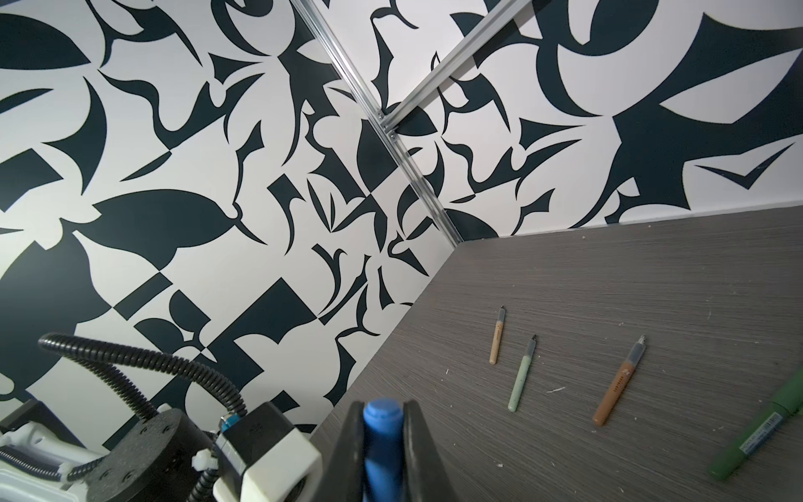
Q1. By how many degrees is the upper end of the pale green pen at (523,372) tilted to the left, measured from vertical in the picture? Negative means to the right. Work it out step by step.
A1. Ends: upper (535,335); lower (510,411)
Result: -18

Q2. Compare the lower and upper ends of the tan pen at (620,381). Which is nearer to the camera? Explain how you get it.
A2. Ends: upper (645,336); lower (596,425)
Axis, lower to upper (right, down, forward): x=0.68, y=-0.65, z=0.33
Result: Lower

